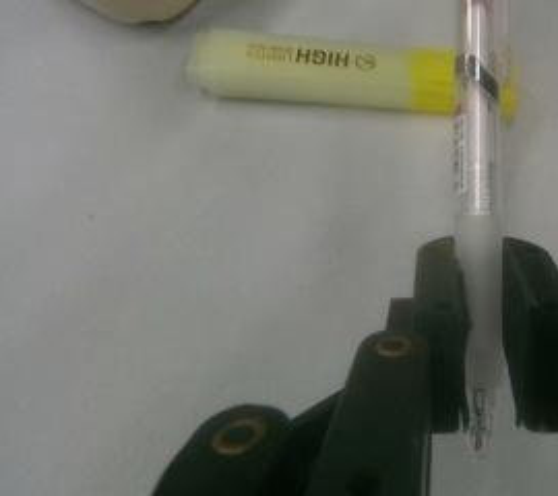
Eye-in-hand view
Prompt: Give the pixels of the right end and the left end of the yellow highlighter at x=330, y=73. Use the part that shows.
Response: x=455, y=86 and x=186, y=58

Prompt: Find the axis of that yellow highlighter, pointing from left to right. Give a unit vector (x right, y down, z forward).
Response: x=0.97, y=0.07, z=-0.25

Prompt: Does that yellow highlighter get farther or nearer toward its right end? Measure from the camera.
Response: Nearer.

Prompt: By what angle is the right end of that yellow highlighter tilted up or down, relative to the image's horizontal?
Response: 6 deg down.

